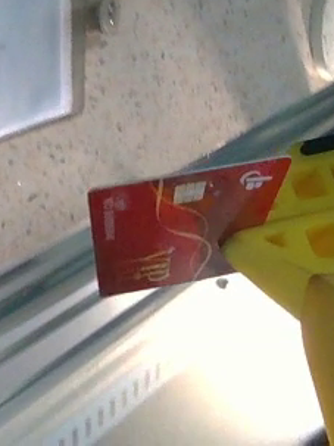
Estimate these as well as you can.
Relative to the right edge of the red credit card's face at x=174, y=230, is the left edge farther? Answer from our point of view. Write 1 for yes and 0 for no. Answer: 0
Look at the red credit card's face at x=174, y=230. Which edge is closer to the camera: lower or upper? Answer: the upper edge
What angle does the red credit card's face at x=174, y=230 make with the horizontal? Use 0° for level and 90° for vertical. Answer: 39°
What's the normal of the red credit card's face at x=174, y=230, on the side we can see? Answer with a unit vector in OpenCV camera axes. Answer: (0.26, 0.84, -0.48)
